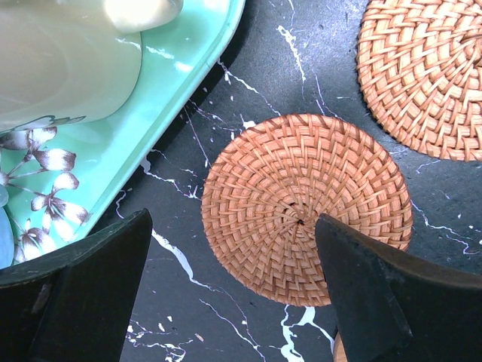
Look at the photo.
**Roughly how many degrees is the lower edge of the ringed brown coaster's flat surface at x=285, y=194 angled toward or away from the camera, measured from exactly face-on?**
19 degrees away

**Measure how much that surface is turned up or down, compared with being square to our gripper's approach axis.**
33 degrees up

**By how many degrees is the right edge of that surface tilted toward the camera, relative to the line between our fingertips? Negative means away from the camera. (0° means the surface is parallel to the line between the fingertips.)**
13

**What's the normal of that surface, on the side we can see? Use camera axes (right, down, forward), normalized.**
(-0.22, 0.28, -0.94)

